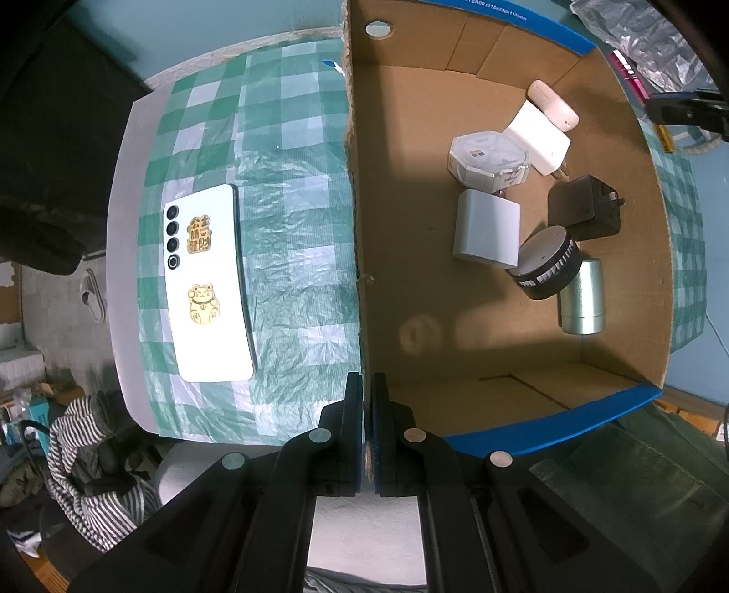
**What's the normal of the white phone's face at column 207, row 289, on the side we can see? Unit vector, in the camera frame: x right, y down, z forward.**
x=0.06, y=0.03, z=-1.00

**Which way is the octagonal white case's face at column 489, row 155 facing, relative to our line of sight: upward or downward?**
Up

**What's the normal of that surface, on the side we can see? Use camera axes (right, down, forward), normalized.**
x=-0.14, y=-0.33, z=-0.93

